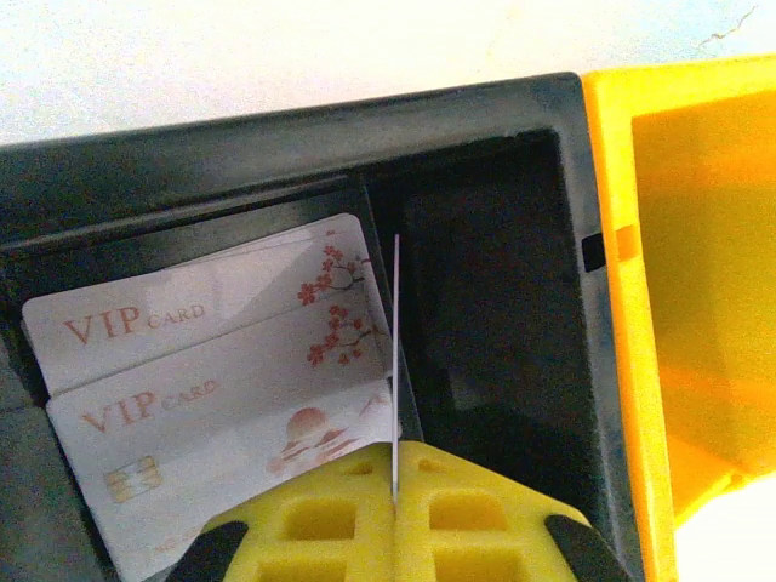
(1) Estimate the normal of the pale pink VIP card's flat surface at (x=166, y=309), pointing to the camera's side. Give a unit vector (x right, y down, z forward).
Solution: [0.50, 0.12, -0.86]
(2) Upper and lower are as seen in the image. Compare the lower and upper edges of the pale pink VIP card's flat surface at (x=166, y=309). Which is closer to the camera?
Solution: upper
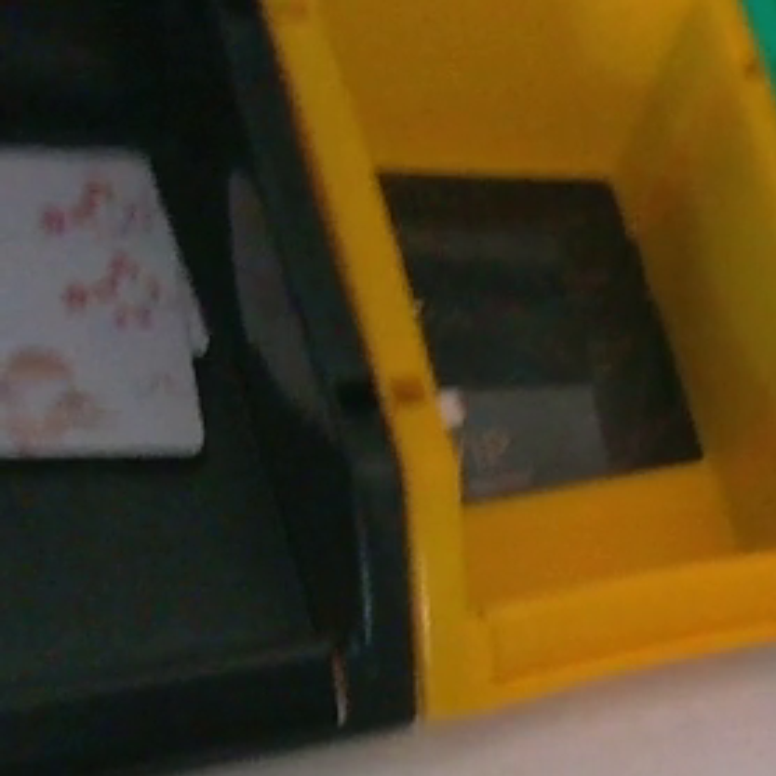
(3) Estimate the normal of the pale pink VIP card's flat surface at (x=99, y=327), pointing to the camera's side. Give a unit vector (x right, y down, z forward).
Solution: [0.16, -0.49, -0.86]
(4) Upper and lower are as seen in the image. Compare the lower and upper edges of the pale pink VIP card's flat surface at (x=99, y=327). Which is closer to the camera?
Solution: lower
